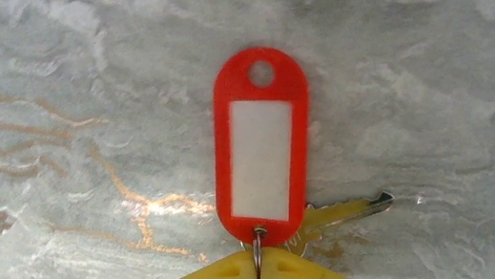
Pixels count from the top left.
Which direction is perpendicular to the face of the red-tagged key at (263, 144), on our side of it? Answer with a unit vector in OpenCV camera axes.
(-0.17, 0.26, -0.95)
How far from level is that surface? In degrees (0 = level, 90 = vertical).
4°
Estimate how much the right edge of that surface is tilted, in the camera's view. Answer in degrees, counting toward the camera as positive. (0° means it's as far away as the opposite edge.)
7
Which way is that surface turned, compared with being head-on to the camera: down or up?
down
